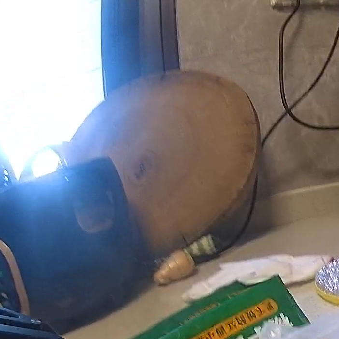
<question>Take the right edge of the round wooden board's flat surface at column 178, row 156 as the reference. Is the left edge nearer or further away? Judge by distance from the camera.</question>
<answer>Further away</answer>
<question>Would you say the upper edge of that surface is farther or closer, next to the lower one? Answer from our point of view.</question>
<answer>Farther</answer>
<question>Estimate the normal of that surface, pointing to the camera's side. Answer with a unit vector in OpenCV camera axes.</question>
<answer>(-0.36, -0.27, -0.89)</answer>
